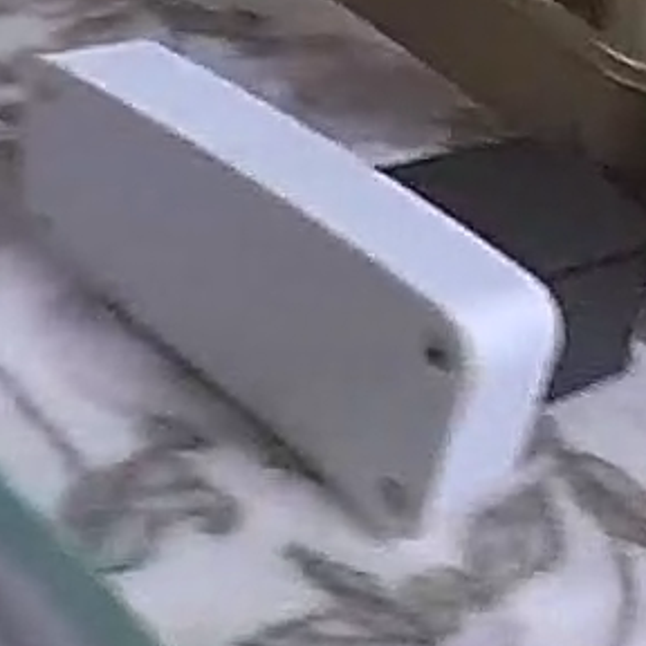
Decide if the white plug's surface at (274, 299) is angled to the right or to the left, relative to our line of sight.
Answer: Left
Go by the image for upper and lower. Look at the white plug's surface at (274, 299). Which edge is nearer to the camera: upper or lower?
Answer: Upper
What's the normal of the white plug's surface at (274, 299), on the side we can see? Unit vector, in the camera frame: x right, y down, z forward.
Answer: x=-0.66, y=0.26, z=-0.70
